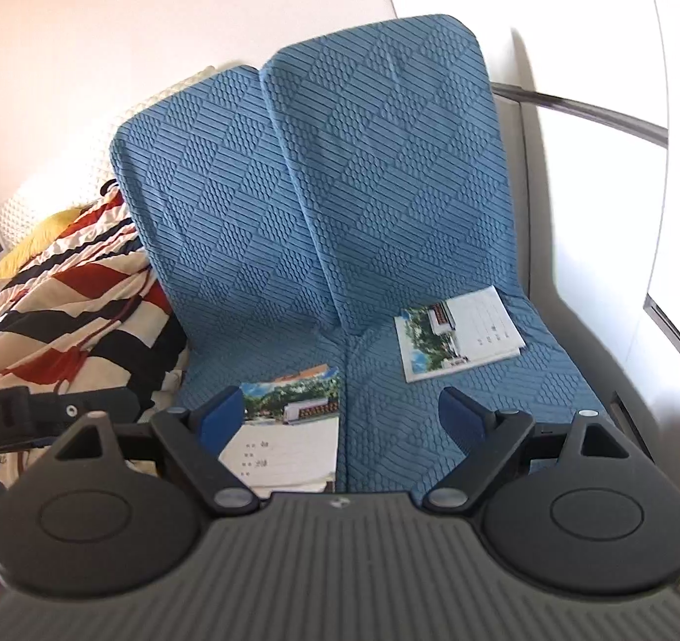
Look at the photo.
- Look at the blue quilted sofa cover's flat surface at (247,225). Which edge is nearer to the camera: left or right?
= Right.
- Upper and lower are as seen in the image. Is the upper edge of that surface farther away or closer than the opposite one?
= Closer.
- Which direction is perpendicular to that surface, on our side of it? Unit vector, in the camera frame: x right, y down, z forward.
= [-0.10, 0.56, -0.82]
